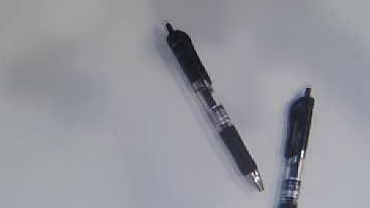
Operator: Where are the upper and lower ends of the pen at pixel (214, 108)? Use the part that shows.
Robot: (168, 22) and (260, 191)
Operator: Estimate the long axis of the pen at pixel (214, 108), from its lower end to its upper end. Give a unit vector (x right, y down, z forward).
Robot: [-0.48, -0.86, 0.17]
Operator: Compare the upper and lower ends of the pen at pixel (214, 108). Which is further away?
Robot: upper
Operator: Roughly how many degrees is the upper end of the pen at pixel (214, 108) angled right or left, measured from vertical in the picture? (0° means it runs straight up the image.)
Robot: 28 degrees left
